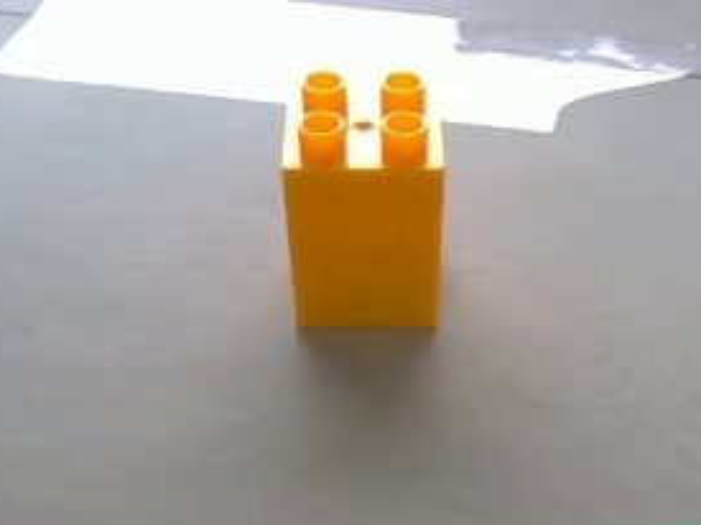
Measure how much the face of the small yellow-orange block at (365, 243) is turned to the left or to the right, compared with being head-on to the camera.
5 deg left

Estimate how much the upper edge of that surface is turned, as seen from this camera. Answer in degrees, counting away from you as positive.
-32

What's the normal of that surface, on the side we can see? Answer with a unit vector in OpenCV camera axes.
x=-0.09, y=0.54, z=-0.84

